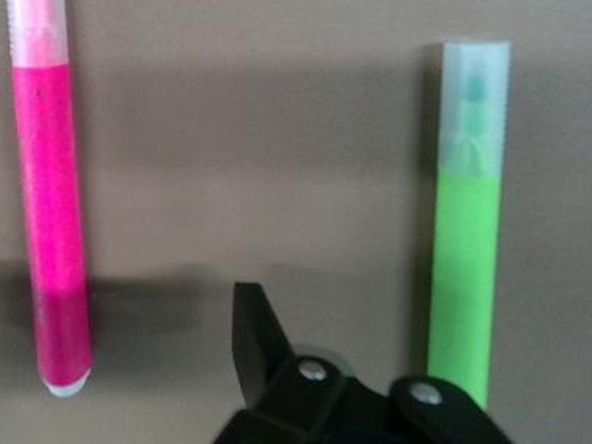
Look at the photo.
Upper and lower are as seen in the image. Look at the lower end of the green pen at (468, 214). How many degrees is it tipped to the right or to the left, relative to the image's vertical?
3° to the left
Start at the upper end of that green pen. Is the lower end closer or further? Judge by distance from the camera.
Further
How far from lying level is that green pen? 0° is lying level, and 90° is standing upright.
1°
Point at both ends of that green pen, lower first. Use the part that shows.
(457, 399) and (477, 42)
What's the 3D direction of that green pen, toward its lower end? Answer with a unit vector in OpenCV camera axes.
[-0.04, 0.94, 0.35]
